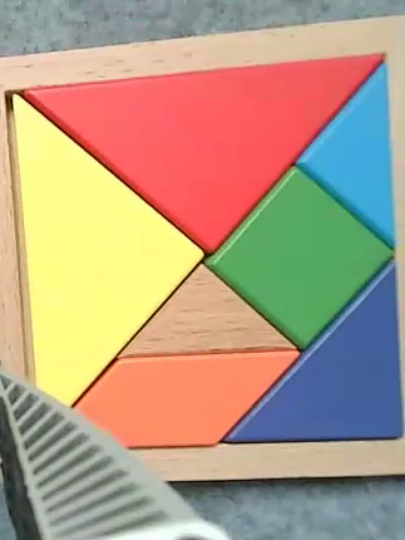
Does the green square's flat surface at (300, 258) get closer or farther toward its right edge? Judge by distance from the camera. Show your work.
Normal (right, down, forward): [0.24, -0.02, -0.97]
Result: Farther.
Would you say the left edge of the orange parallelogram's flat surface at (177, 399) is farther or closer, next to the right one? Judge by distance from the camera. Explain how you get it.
Normal (right, down, forward): [0.25, 0.00, -0.97]
Result: Closer.
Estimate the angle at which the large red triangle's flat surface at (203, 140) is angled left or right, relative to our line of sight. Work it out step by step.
Normal (right, down, forward): [0.24, -0.04, -0.97]
Result: Right by 14°.
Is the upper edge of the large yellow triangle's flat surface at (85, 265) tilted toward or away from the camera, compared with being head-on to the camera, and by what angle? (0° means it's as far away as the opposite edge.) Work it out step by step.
Normal (right, down, forward): [0.21, -0.02, -0.98]
Result: Away by 2°.
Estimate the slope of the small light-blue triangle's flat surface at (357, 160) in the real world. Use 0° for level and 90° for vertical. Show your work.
Normal (right, down, forward): [0.25, -0.02, -0.97]
Up: [0.20, -0.02, -0.98]
Result: 3°.
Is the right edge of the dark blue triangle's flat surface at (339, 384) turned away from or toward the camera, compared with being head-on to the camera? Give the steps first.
Normal (right, down, forward): [0.24, 0.01, -0.97]
Result: Away.
